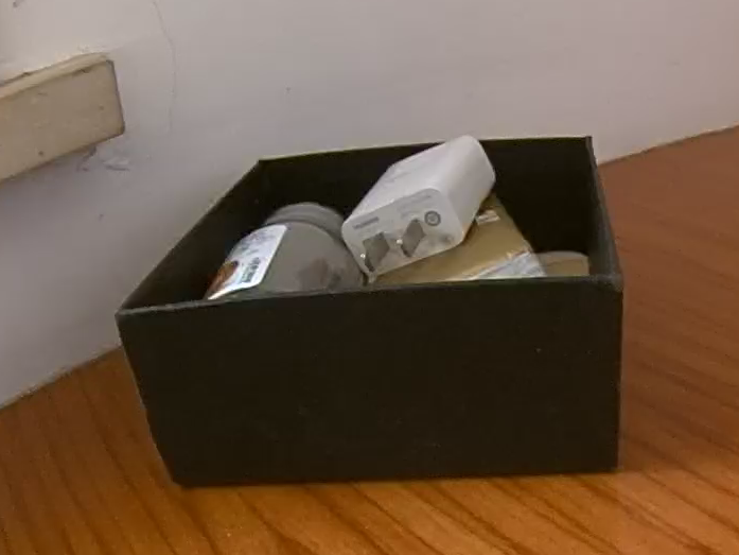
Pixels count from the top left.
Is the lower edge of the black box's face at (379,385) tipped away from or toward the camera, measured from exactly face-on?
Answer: away
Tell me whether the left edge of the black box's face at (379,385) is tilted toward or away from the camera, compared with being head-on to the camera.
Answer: away
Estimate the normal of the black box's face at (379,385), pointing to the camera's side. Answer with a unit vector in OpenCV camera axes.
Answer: (-0.20, 0.41, -0.89)
